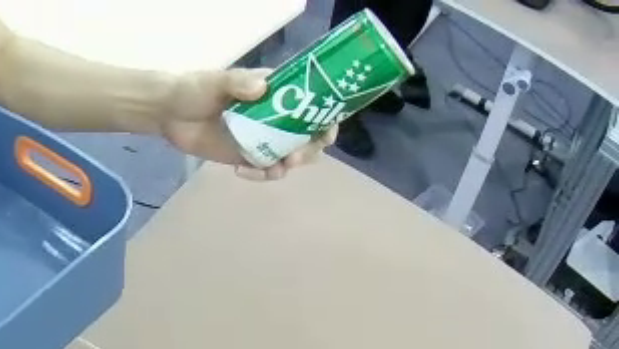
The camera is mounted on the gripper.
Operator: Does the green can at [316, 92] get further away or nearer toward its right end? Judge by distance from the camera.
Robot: Nearer
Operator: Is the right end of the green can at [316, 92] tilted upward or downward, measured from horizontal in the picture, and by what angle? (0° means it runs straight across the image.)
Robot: Up by 38°
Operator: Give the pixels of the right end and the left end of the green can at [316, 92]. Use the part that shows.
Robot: [391, 35] and [241, 151]
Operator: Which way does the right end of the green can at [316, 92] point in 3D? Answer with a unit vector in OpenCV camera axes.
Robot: (0.73, -0.52, -0.44)
